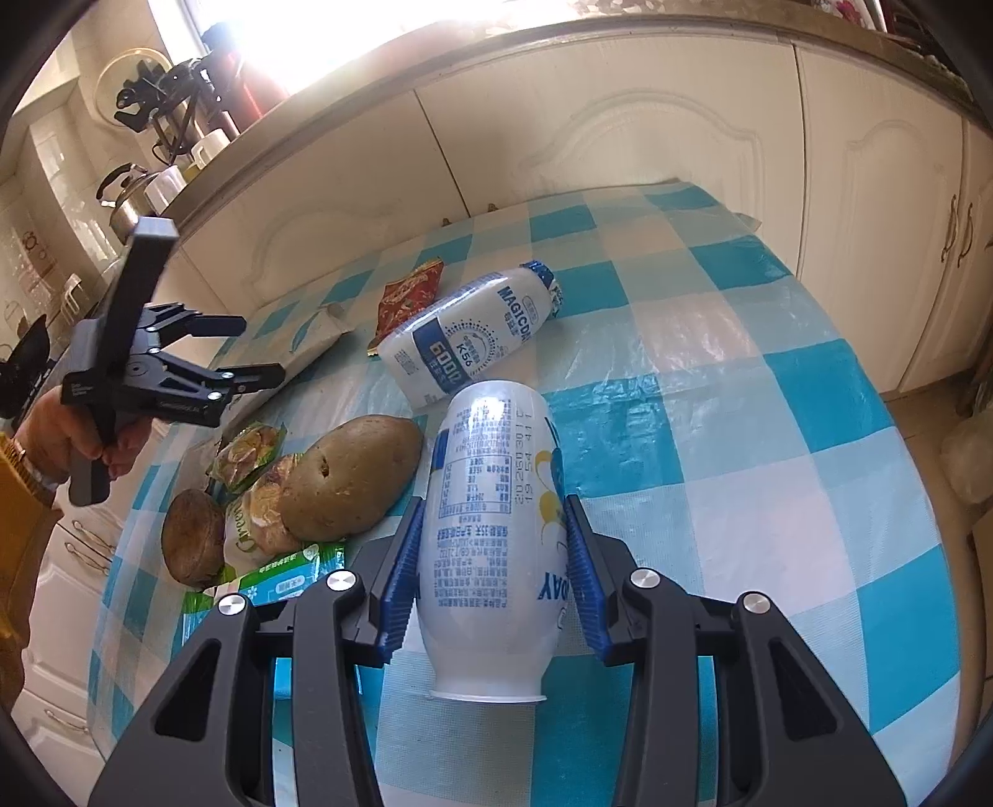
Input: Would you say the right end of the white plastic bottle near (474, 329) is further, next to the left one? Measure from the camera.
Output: Yes
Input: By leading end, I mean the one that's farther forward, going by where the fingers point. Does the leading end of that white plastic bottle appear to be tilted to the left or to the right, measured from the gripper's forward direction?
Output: Right
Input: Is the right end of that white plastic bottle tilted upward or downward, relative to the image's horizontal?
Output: Up
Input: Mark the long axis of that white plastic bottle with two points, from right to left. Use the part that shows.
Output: (554, 276) and (397, 385)
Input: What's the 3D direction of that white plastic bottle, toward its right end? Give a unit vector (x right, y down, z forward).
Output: x=0.78, y=-0.60, z=0.19
